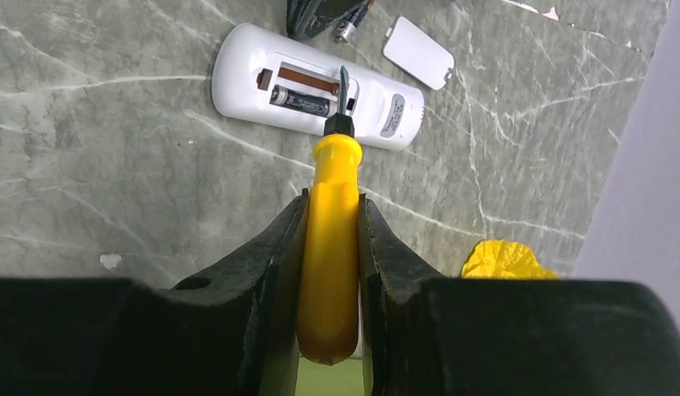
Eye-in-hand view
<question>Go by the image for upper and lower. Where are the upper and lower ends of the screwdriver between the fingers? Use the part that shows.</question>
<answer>(342,66) and (324,364)</answer>
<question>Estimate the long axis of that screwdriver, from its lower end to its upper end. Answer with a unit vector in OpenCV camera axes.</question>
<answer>[0.04, -0.75, 0.66]</answer>
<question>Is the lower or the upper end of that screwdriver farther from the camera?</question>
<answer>upper</answer>
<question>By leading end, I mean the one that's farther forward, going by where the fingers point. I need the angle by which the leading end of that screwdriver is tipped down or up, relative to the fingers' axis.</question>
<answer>7 degrees down</answer>
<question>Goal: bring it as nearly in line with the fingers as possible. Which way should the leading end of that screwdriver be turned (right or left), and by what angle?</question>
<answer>turn it 1 degree left</answer>
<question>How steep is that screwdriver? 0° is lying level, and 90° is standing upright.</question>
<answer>48 degrees</answer>
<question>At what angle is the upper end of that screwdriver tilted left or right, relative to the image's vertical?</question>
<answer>3 degrees right</answer>
